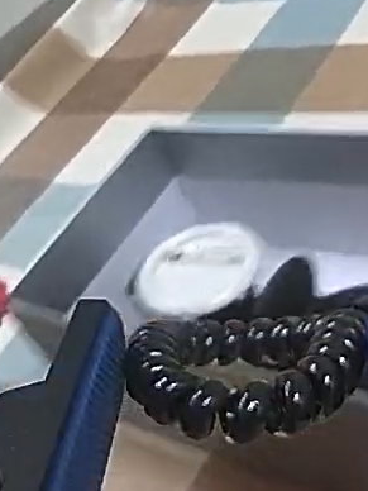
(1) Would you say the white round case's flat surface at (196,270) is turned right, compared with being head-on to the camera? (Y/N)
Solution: N
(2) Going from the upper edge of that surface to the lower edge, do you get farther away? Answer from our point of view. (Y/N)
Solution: N
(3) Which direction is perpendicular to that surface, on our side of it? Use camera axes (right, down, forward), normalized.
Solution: (-0.36, -0.70, -0.62)
